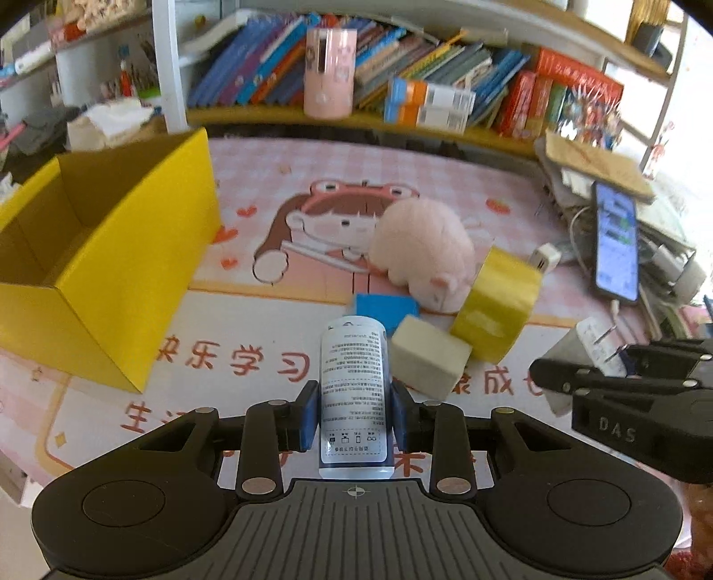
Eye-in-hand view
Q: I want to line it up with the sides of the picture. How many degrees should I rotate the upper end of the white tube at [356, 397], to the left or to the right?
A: Turn it 5 degrees right.
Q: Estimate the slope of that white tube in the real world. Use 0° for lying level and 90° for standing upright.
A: 10 degrees.
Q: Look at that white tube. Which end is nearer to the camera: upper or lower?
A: Lower.
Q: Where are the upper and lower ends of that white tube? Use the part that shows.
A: [349, 315] and [363, 478]
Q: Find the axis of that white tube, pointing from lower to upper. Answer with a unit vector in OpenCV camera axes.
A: (-0.08, -0.84, 0.54)
